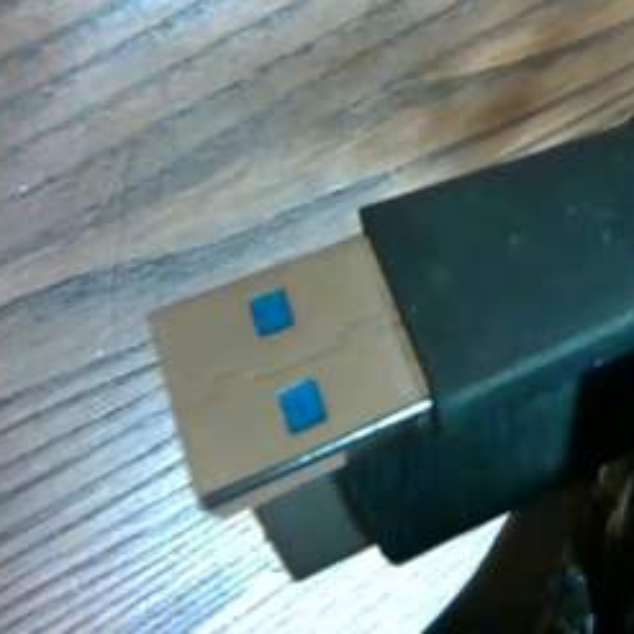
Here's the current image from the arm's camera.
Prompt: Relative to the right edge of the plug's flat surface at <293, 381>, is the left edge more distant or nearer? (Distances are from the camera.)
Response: More distant

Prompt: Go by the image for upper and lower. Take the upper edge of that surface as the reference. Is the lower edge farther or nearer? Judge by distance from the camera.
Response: Nearer

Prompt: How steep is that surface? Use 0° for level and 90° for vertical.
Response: 54 degrees

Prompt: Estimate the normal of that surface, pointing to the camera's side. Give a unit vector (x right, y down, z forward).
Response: x=-0.24, y=-0.37, z=-0.90

